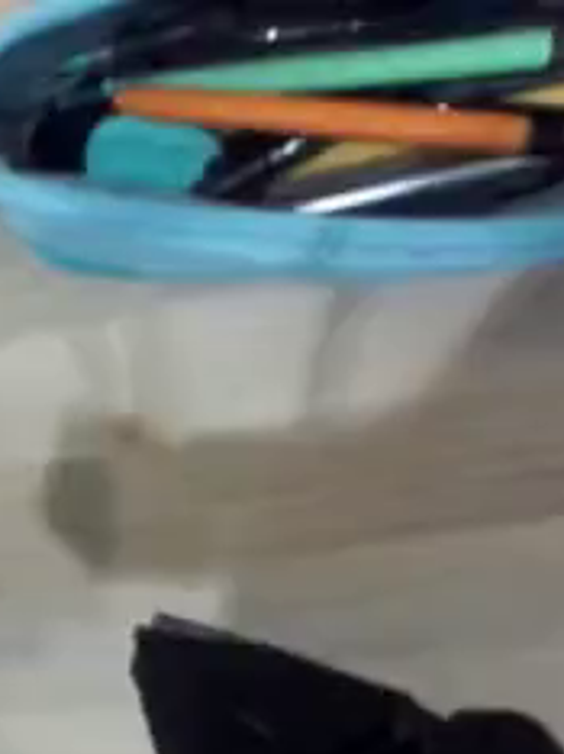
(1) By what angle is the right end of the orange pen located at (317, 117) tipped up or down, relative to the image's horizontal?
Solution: 5 deg down.
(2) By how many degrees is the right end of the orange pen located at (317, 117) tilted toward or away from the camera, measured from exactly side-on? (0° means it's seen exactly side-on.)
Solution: 3 deg toward.
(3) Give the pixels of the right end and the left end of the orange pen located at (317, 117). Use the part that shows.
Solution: (543, 136) and (113, 100)
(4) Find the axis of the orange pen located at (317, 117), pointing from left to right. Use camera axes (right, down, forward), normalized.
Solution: [0.98, 0.18, -0.03]
